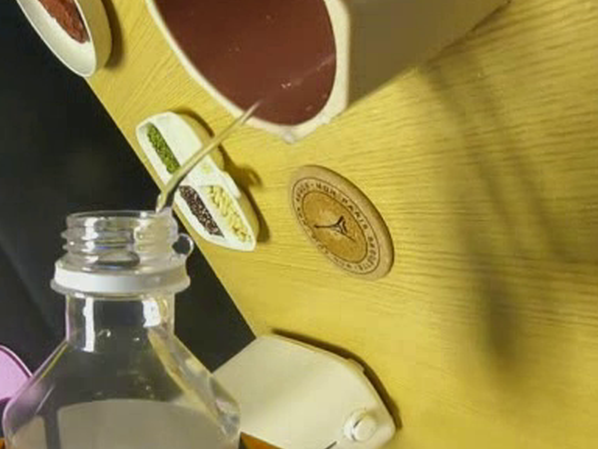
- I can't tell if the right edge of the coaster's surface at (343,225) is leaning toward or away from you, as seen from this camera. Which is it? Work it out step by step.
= Normal (right, down, forward): (-0.75, 0.50, -0.44)
Result: toward me
